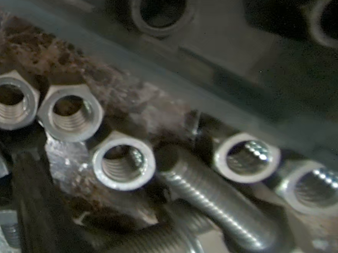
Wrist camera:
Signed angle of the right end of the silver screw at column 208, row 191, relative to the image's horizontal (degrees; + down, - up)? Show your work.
Ends: right column 275, row 247; left column 158, row 149
Result: 40
